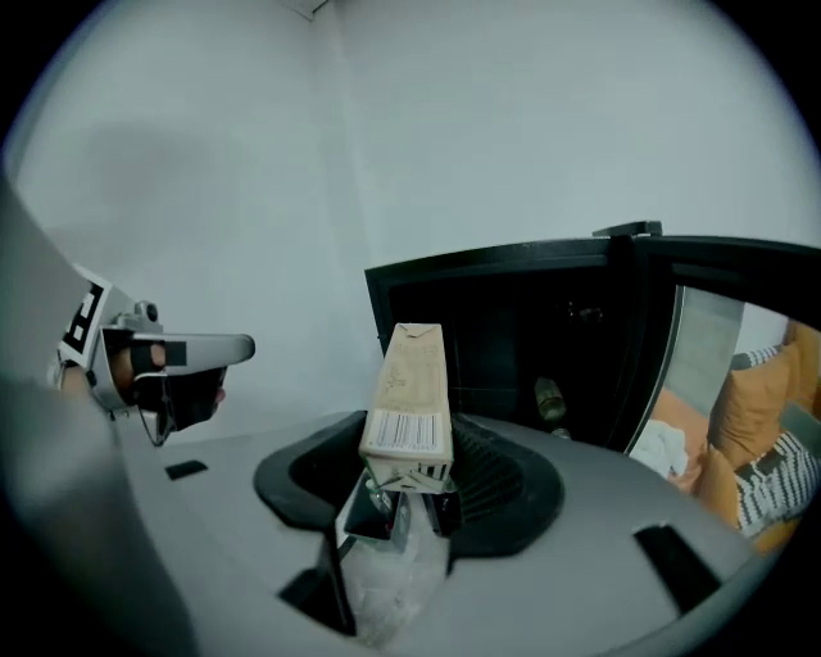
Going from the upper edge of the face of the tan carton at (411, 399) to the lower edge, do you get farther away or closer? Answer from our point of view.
Closer

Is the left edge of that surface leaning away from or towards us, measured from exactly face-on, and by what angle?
1 deg away

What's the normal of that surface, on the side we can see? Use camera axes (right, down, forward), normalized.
(-0.02, -0.86, -0.51)

